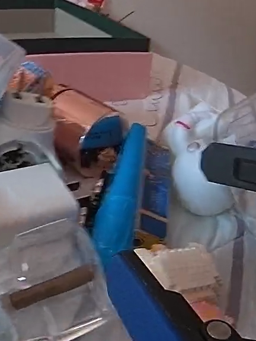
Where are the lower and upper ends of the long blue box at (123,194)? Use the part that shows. (105,264) and (136,123)
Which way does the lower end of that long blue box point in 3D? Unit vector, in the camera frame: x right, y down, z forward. [-0.13, 0.64, -0.76]
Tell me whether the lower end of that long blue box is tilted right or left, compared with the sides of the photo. Left.
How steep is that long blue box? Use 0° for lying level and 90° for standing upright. 8°.
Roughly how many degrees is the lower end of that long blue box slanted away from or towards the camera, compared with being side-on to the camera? 48° towards the camera.
